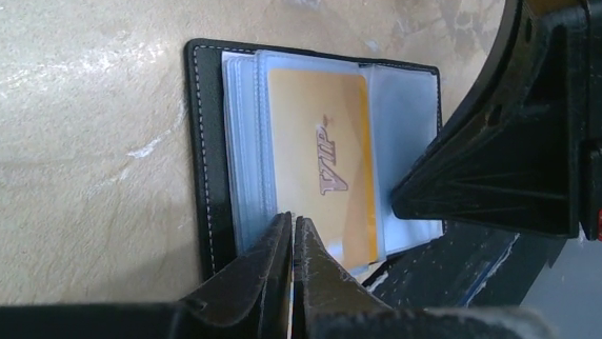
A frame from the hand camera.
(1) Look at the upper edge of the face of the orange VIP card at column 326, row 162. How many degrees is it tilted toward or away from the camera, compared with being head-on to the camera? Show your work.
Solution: Normal (right, down, forward): (0.62, -0.01, -0.78)
Result: away by 2 deg
